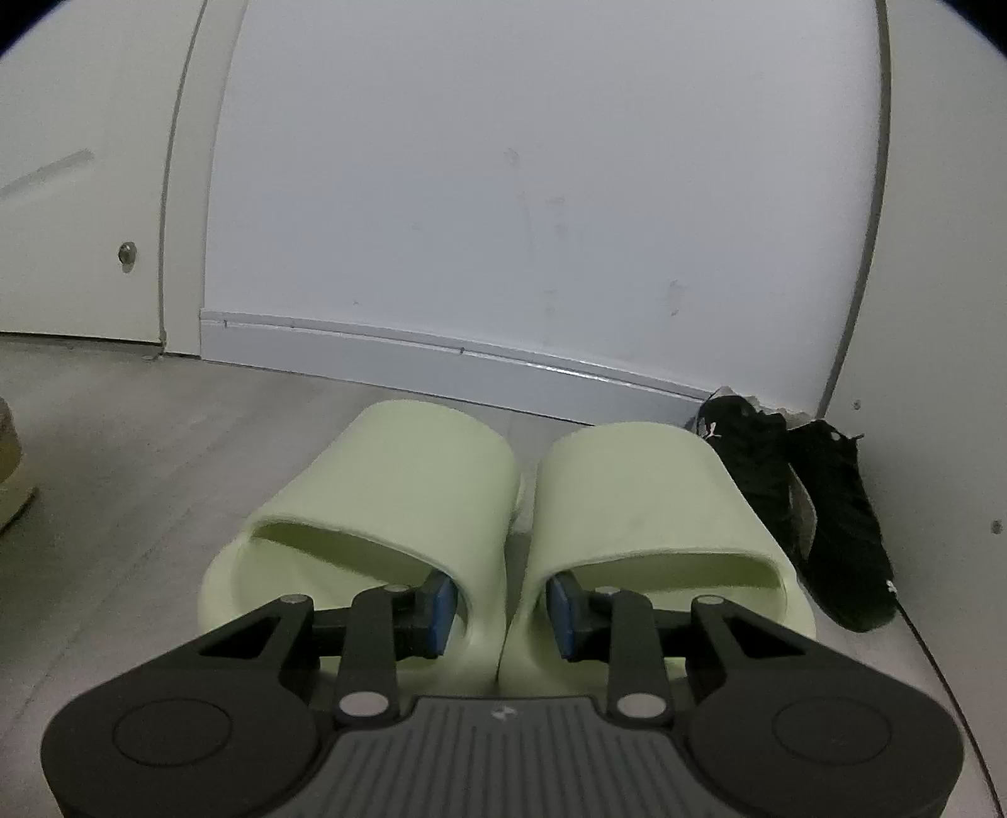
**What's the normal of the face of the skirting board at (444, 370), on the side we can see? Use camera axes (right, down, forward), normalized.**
[-0.10, 0.31, -0.94]

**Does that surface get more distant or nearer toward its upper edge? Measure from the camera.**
nearer

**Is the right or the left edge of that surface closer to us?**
right

